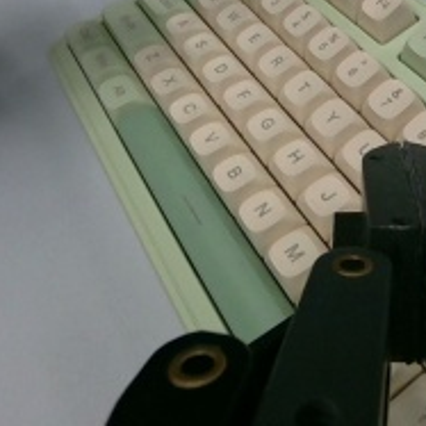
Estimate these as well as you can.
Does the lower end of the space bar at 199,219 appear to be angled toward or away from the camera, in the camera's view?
toward the camera
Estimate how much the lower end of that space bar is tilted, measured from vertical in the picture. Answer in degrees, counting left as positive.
-33
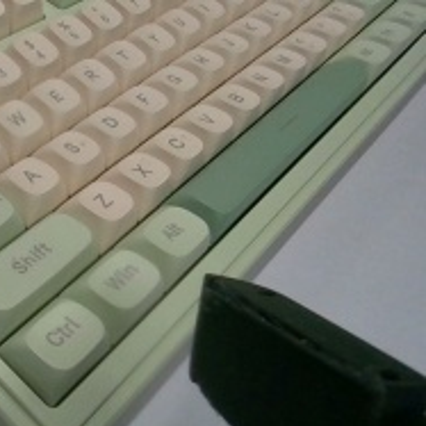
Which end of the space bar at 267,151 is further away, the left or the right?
the right end
